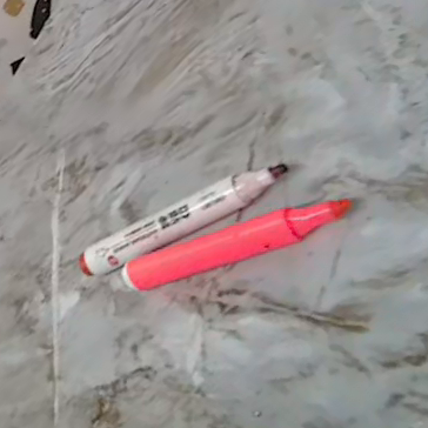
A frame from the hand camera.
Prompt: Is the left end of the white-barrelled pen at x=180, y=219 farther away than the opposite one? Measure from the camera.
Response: yes

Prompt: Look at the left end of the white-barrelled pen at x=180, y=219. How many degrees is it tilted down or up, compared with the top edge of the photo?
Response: down by 26°

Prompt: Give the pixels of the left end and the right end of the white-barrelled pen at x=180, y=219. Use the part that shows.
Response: x=81, y=268 and x=285, y=168

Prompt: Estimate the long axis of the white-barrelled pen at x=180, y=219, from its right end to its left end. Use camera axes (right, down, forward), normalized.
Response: [-0.80, 0.39, 0.45]

